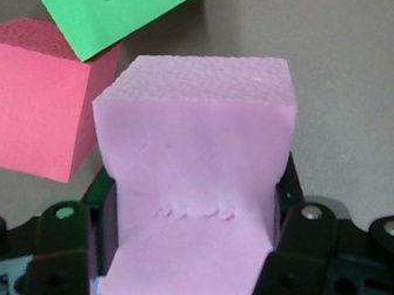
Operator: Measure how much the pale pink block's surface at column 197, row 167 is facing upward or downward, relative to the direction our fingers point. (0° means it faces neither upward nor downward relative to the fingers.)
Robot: 5° down
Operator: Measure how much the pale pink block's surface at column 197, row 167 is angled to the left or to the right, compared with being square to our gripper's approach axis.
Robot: 1° left
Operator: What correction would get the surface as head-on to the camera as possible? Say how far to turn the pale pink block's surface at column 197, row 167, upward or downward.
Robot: Turn it 29° up
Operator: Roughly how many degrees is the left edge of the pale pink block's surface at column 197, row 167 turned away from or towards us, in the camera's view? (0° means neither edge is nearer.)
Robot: 5° away
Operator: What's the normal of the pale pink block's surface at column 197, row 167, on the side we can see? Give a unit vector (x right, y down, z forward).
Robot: x=-0.08, y=0.44, z=-0.89
